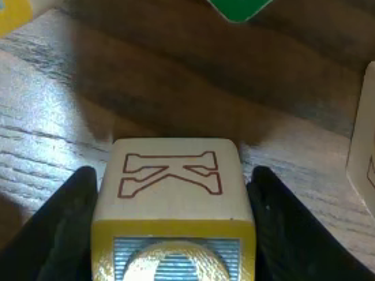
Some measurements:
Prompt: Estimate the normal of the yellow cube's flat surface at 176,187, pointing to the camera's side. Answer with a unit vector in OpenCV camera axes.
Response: [0.00, -0.89, -0.46]

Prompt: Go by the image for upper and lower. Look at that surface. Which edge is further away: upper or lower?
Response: Upper

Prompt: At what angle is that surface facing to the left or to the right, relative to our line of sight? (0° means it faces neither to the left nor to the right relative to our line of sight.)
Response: 1 degree left

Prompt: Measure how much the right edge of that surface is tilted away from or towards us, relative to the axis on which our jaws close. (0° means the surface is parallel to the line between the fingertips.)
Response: 2 degrees towards

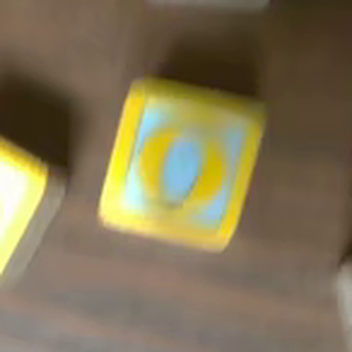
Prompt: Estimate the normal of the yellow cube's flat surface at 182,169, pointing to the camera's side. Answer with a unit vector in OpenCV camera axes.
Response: [-0.04, -0.04, -1.00]

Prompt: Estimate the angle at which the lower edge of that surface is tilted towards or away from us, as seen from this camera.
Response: 3 degrees towards

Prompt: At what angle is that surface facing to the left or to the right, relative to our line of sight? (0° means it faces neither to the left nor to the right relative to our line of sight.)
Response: 2 degrees left

